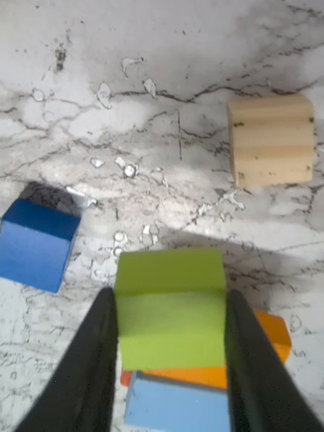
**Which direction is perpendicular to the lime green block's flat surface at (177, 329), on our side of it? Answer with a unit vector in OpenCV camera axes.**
(-0.02, 0.58, -0.81)

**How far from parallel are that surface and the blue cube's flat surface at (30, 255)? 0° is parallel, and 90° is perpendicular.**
2 deg.

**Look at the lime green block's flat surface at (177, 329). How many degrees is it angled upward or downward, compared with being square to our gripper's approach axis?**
7 deg up.

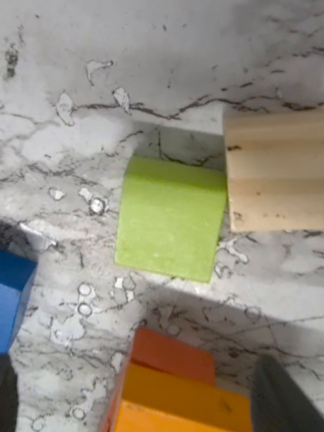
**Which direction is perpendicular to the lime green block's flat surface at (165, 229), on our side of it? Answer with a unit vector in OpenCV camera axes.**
(-0.09, 0.47, -0.88)

